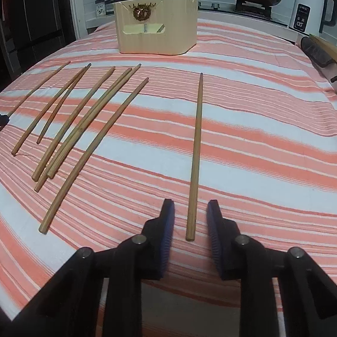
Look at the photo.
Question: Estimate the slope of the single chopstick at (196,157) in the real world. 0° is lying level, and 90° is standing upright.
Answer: 1°

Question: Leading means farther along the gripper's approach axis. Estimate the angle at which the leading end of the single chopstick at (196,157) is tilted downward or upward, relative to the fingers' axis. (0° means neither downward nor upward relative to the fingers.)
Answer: 35° upward

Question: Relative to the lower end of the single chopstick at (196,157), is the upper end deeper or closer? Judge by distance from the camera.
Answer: Deeper

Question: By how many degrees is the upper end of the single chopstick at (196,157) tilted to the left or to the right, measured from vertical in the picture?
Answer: 4° to the right

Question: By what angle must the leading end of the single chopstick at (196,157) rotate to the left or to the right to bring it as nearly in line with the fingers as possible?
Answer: Turn it 5° to the left

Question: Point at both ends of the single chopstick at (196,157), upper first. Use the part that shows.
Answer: (201,73) and (189,241)

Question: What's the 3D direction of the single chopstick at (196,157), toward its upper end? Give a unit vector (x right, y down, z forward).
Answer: (0.15, -0.81, 0.57)

